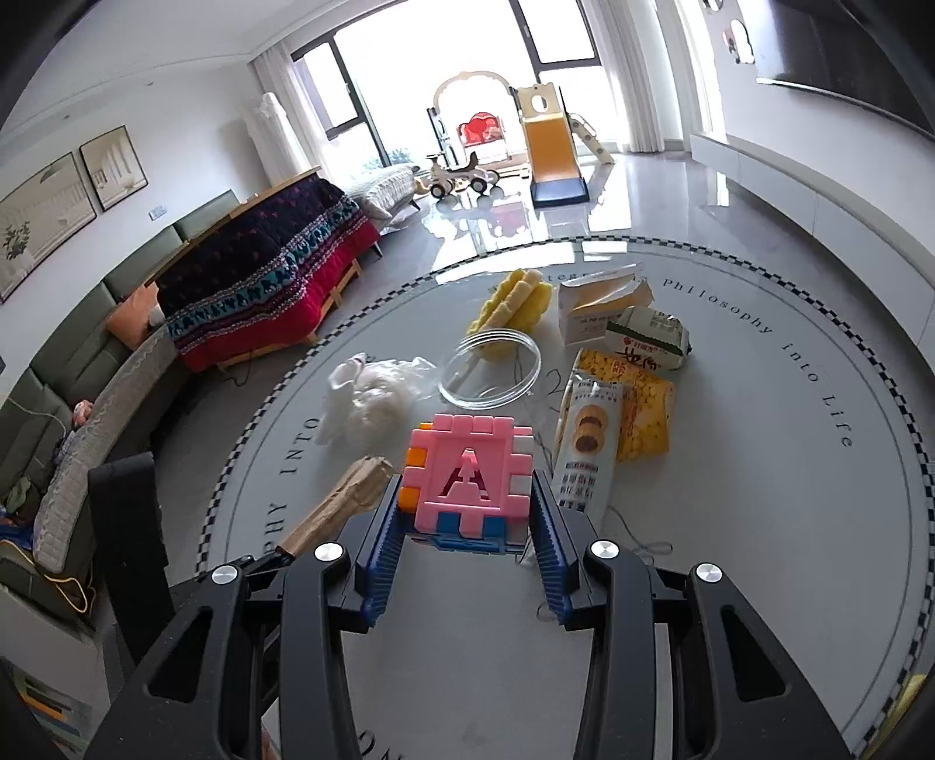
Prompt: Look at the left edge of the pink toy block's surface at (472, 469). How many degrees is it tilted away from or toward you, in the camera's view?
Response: 3 deg away from me

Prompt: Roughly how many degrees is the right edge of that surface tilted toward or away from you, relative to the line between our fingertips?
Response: 4 deg toward me

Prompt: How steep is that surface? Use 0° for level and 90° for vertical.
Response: 17 deg

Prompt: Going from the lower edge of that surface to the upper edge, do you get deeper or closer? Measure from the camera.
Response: Deeper

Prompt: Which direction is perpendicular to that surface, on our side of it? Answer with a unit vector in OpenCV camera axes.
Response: (-0.06, -0.59, -0.80)

